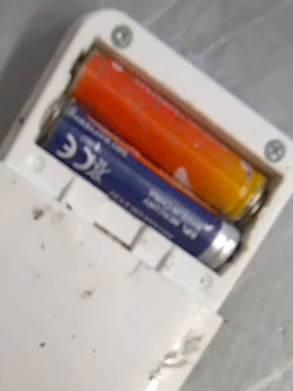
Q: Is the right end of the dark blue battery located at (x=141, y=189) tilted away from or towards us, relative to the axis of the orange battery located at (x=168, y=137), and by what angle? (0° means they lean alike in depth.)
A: 4° away from us
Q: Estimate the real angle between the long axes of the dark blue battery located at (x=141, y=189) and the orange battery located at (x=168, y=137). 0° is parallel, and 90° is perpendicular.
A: 4°
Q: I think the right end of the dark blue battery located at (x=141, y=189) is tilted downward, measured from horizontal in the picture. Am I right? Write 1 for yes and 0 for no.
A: 1
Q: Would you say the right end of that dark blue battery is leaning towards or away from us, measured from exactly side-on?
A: away from us
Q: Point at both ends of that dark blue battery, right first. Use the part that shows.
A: (x=231, y=255) and (x=52, y=124)
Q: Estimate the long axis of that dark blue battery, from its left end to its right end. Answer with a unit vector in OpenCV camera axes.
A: (0.80, 0.56, 0.20)
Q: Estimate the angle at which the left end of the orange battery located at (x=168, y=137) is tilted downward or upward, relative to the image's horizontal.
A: 39° upward
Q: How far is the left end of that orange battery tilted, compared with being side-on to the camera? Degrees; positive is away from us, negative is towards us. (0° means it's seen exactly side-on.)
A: -7
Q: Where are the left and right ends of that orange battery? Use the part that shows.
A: (x=81, y=66) and (x=256, y=209)
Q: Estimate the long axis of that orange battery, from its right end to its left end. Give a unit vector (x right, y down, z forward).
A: (-0.79, -0.60, -0.14)
